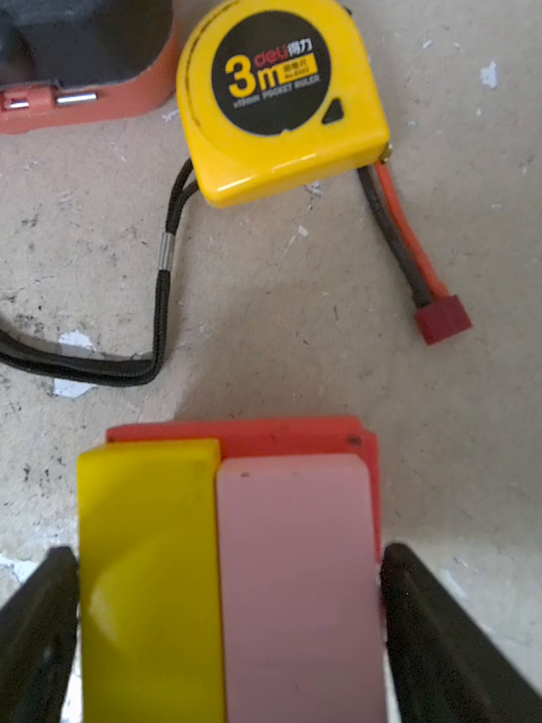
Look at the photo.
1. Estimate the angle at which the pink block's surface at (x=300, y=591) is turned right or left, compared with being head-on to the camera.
right by 3°
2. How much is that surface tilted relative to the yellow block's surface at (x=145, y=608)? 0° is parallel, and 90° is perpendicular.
2°
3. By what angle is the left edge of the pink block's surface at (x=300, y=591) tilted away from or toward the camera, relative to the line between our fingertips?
away by 6°
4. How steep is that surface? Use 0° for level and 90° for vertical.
1°
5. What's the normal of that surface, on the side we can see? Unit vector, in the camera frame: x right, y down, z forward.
(0.00, -0.04, -1.00)
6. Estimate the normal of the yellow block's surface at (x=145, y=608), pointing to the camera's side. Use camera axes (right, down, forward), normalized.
(-0.03, -0.06, -1.00)
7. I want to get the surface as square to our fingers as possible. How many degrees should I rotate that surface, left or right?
turn it right by 9°
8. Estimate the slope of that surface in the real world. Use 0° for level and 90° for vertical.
2°
